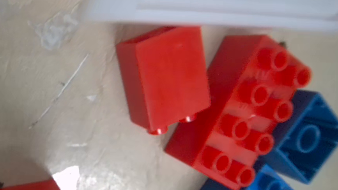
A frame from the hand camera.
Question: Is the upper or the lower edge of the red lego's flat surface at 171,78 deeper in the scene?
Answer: lower

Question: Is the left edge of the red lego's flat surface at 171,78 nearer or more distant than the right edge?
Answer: nearer

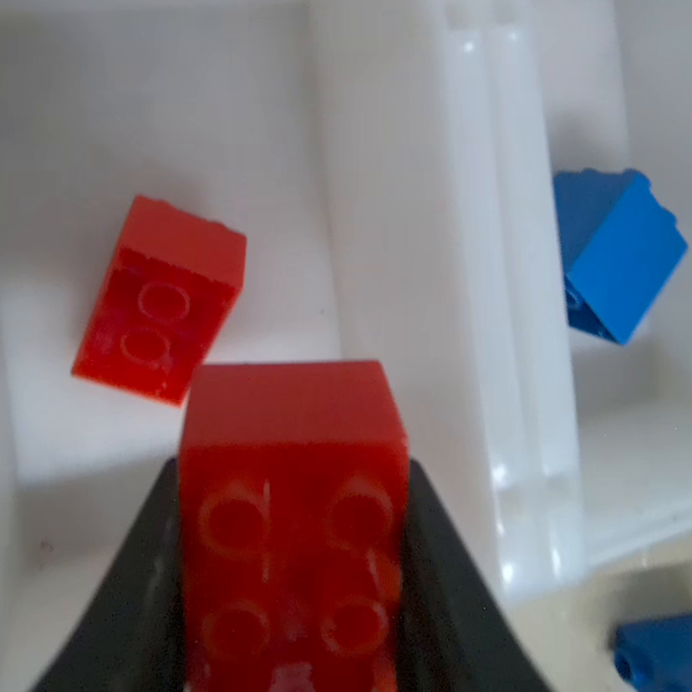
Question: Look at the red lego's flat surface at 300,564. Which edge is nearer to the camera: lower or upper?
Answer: upper

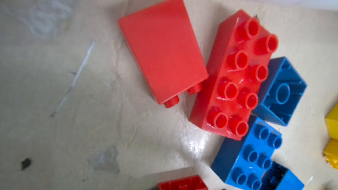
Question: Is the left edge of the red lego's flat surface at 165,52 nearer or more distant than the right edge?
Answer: nearer

